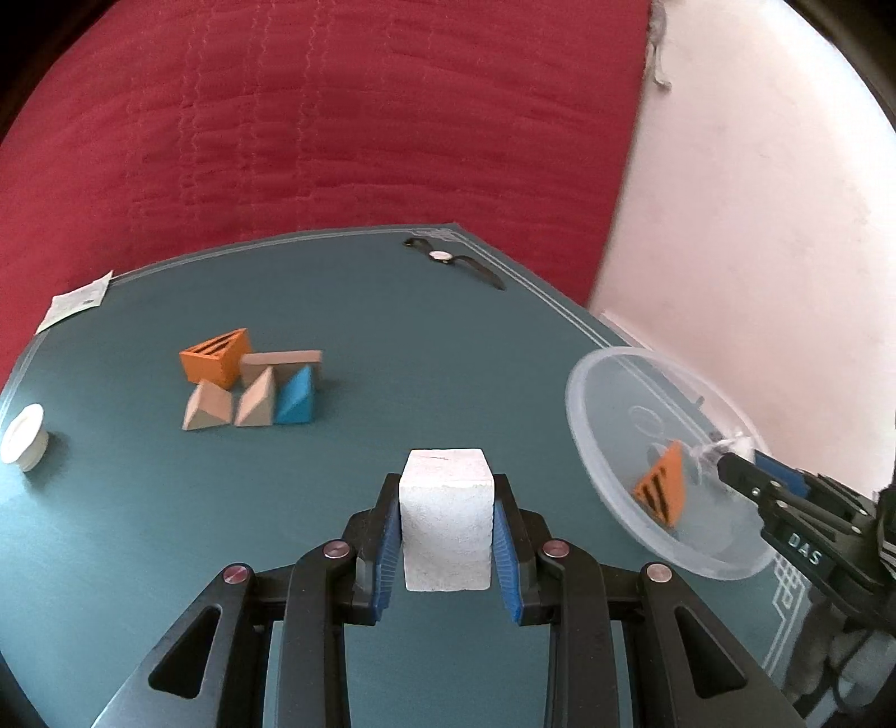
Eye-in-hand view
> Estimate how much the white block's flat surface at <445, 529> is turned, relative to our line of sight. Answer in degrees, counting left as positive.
3
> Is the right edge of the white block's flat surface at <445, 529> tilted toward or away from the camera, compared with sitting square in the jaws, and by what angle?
3 deg toward
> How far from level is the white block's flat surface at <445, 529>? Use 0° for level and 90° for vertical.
52 deg
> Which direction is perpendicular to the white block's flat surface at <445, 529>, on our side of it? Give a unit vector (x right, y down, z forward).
[-0.04, -0.03, -1.00]
